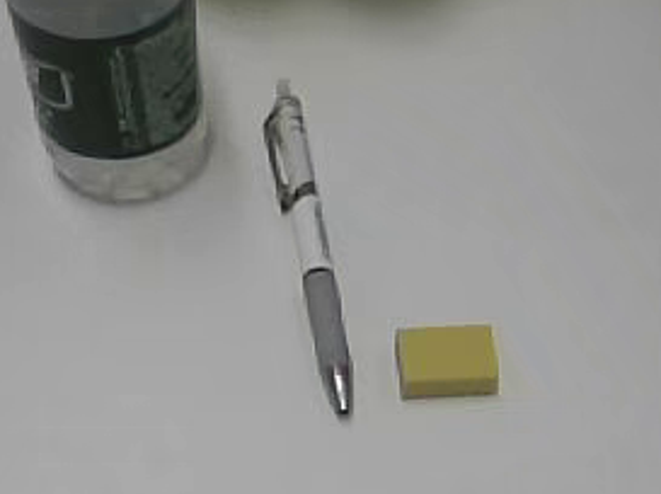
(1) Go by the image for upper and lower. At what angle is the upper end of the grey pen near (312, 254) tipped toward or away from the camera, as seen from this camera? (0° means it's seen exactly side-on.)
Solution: away from the camera by 40°
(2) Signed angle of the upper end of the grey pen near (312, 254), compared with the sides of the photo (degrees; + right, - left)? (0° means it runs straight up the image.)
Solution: -12
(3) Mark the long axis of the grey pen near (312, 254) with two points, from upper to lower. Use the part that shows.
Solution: (275, 82) and (348, 416)
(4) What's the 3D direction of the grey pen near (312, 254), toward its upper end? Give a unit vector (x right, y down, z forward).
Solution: [-0.17, -0.75, 0.64]
